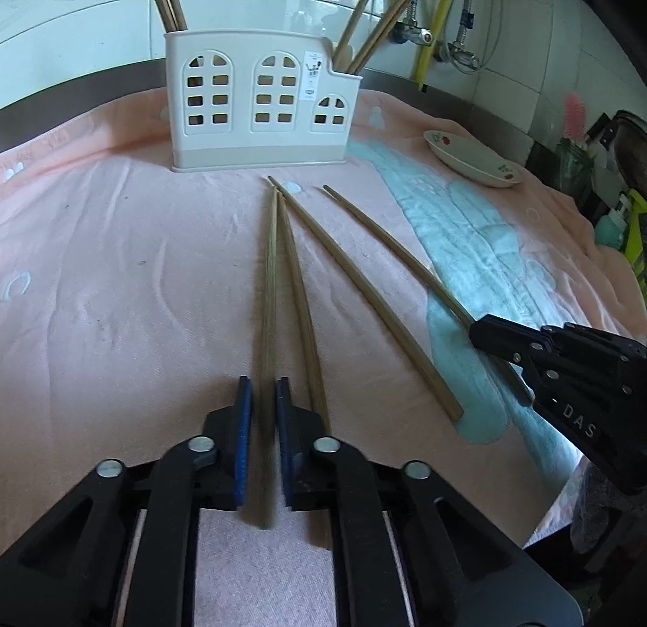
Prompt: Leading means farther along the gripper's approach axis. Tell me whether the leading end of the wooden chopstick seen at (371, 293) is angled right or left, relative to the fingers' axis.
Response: Left.

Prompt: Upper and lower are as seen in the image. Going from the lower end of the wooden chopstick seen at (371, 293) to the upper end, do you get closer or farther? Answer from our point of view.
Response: Farther.

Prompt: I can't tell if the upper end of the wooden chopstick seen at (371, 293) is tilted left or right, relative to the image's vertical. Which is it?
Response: Left.

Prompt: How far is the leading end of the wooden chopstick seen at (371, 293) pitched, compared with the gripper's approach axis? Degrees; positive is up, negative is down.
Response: 37

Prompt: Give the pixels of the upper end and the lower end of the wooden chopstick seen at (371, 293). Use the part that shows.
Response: (268, 178) and (459, 419)

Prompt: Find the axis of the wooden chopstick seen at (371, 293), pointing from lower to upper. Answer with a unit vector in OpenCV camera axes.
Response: (-0.50, -0.74, 0.46)

